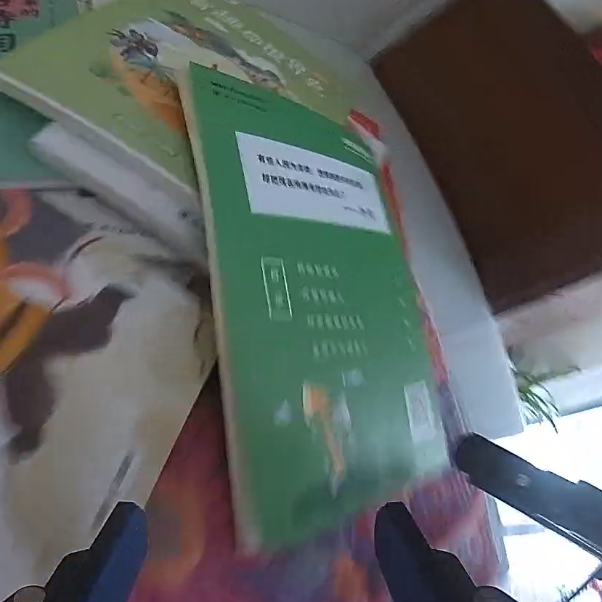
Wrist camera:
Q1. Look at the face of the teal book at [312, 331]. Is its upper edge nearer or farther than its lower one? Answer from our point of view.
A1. Farther

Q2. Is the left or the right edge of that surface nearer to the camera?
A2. Left

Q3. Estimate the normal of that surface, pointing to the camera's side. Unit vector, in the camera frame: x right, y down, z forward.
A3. x=0.67, y=-0.29, z=-0.68

